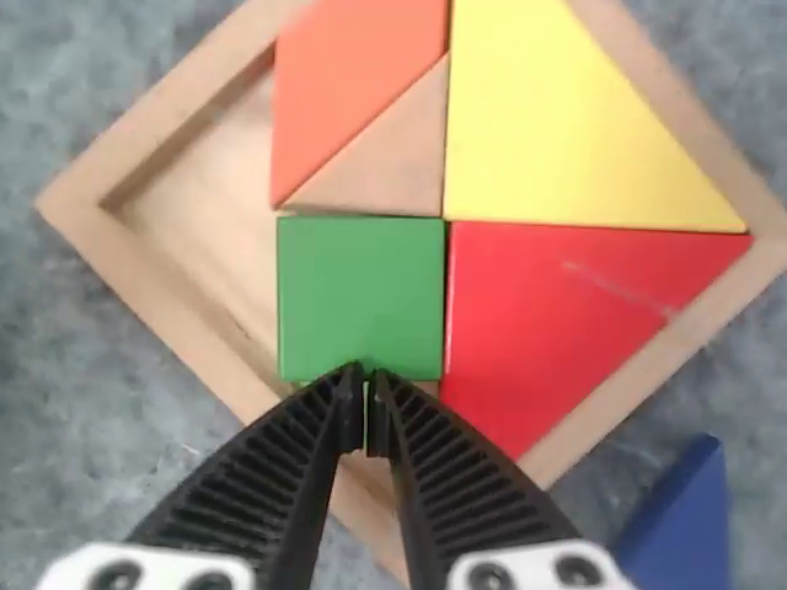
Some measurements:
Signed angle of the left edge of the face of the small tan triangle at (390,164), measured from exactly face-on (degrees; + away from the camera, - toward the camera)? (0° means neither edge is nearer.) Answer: 0
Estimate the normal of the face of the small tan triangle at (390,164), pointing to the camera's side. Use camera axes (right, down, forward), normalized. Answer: [0.00, 0.10, -0.99]
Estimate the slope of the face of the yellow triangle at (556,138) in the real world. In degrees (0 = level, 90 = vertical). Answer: 1 degree
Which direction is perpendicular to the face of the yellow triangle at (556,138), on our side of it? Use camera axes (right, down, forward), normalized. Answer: [0.04, 0.08, -1.00]
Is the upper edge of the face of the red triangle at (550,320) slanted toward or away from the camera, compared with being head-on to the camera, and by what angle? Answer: Toward the camera by 7 degrees
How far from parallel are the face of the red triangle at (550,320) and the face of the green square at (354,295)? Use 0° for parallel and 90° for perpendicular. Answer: 1 degree
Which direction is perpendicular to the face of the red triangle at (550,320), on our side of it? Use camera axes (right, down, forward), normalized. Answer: [0.02, 0.08, -1.00]
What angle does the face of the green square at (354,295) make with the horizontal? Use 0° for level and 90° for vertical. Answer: 3 degrees
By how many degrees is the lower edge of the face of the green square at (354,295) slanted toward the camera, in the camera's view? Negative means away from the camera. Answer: -5
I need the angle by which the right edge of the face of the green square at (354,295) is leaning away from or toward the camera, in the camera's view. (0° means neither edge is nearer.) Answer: Toward the camera by 4 degrees
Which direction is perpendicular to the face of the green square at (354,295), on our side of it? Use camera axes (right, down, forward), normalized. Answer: [0.00, 0.09, -1.00]
